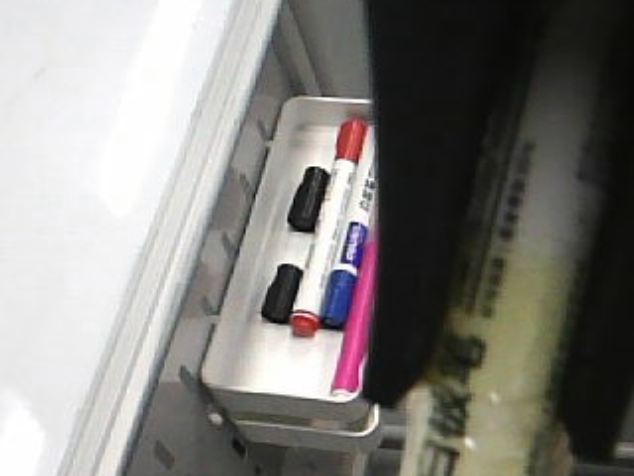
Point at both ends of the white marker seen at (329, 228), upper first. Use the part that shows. (357, 118) and (300, 336)
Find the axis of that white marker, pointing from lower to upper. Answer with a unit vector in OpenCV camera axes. (0.22, -0.82, 0.53)
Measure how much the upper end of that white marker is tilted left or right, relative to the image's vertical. 15° right
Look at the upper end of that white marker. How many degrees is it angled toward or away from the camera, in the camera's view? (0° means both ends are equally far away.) 33° away
